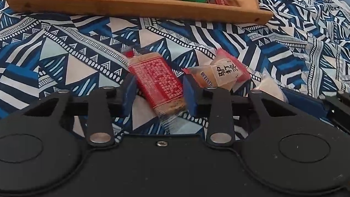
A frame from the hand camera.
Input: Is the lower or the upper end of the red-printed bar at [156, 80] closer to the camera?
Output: the lower end
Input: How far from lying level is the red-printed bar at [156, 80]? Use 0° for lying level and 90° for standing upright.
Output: 0°
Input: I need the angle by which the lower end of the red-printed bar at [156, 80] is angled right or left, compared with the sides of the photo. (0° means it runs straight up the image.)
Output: 31° right
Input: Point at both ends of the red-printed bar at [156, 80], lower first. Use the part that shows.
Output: [177, 114] and [135, 45]
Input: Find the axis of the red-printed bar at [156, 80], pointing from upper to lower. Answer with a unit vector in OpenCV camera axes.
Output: (0.50, 0.79, -0.36)
